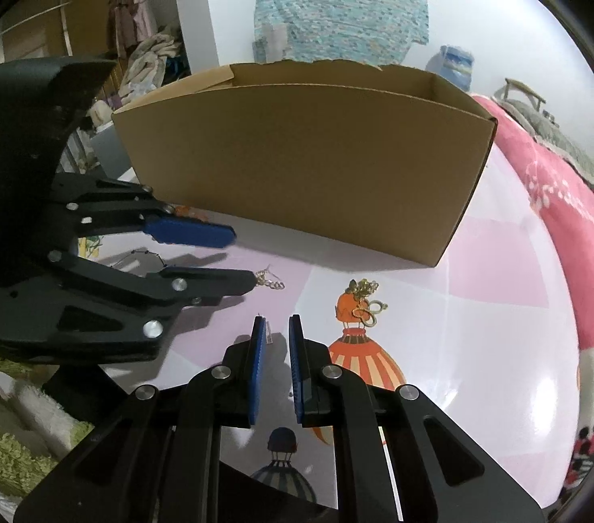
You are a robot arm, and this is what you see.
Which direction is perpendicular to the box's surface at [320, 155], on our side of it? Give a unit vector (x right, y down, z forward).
[-0.37, 0.76, -0.53]

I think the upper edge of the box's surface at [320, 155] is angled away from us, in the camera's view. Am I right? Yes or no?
no

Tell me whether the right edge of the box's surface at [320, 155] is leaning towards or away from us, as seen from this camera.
towards us

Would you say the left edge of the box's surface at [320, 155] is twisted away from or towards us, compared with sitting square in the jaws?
away from us

